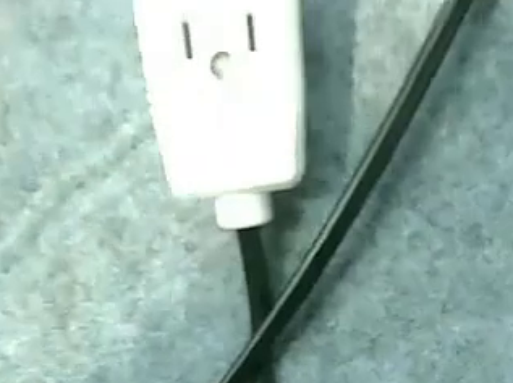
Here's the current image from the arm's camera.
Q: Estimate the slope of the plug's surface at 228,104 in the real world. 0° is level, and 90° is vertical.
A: 11°.
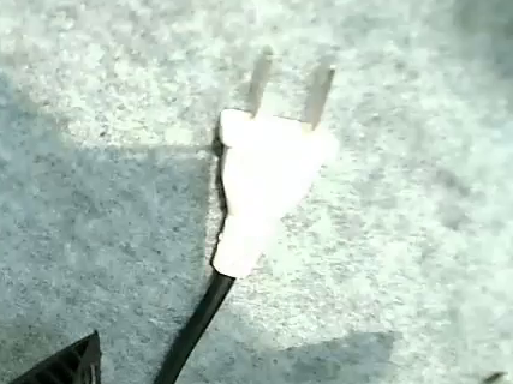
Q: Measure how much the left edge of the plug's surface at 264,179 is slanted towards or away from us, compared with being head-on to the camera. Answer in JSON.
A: {"direction": "towards", "degrees": 5}
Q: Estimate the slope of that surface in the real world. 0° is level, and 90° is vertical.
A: 2°.
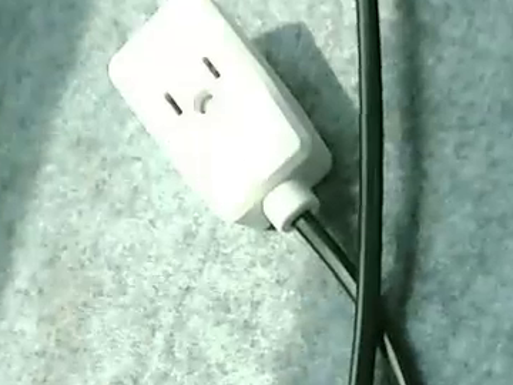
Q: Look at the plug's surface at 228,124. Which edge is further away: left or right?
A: The left edge.
